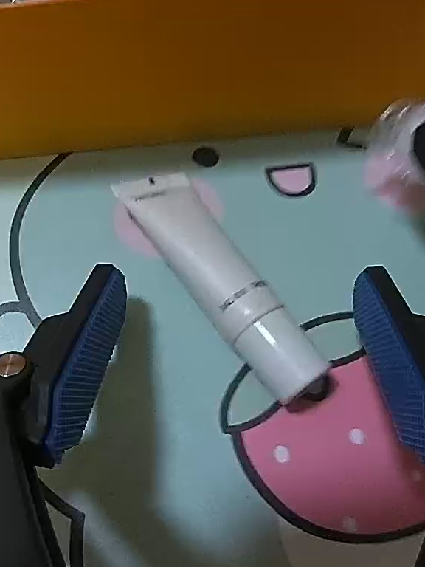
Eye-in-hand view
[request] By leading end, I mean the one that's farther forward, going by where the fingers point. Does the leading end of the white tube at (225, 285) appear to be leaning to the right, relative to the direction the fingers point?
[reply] no
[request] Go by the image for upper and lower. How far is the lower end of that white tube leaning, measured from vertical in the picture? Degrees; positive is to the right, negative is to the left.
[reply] 38
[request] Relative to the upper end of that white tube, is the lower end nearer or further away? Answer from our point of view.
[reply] nearer
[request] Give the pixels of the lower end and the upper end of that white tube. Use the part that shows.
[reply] (317, 398) and (138, 167)
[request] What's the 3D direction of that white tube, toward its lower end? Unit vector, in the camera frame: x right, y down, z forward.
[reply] x=0.55, y=0.74, z=-0.39
